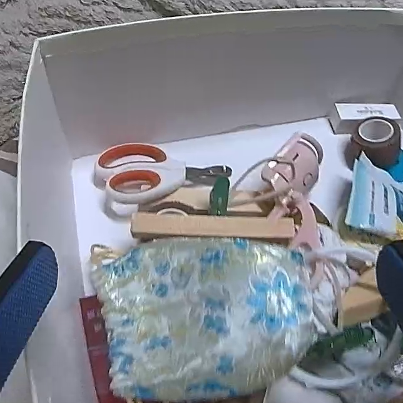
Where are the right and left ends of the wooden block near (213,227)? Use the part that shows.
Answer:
(295,230) and (131,221)
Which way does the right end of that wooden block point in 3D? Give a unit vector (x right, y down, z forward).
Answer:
[1.00, 0.06, 0.06]
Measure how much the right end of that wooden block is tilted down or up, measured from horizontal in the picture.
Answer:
3° down
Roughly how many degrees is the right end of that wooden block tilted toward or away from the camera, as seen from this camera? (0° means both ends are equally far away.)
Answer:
5° away
